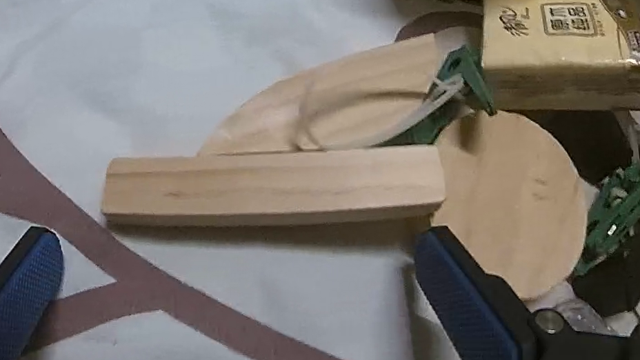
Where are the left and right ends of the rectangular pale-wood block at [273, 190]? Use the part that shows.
[101, 192] and [444, 179]
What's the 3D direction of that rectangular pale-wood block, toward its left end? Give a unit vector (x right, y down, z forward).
(-1.00, 0.04, -0.08)
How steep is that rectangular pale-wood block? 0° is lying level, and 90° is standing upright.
11 degrees.
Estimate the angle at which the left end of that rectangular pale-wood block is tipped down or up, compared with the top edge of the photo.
Down by 2 degrees.
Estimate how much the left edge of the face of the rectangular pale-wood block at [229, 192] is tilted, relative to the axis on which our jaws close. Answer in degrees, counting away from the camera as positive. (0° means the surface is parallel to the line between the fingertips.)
7
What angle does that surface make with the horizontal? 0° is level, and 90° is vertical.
10 degrees.
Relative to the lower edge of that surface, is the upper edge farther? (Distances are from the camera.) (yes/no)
Yes.
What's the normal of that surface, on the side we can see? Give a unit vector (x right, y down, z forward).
(0.07, -0.36, -0.93)
